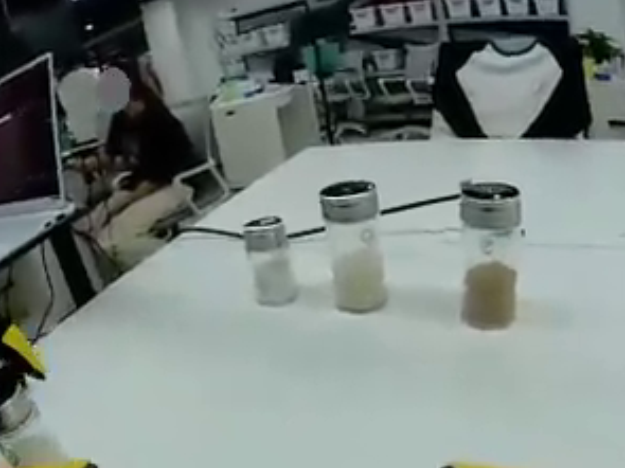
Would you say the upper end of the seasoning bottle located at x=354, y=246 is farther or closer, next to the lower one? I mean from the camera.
closer
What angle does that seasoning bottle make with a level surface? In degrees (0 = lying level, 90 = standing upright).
89°
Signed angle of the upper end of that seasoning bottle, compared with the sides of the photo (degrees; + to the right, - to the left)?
-7
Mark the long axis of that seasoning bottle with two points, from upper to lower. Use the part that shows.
x=345, y=181 and x=361, y=312
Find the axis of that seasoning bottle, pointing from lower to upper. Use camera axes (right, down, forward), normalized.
[-0.15, -0.92, -0.36]
